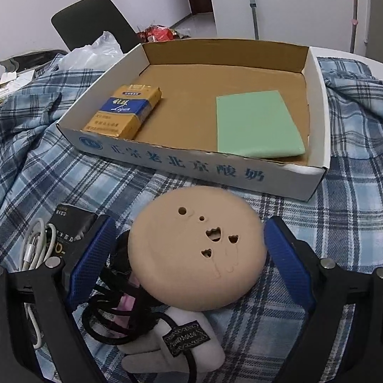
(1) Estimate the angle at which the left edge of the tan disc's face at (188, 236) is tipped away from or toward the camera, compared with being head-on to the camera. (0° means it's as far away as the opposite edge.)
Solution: 0°.
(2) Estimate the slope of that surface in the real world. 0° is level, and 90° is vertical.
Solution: 11°.
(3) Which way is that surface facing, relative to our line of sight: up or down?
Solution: Up.
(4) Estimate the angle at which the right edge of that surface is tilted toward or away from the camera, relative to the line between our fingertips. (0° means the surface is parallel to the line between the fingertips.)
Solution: Toward the camera by 1°.
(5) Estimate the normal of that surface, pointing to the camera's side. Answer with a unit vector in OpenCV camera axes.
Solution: (0.01, -0.57, -0.82)
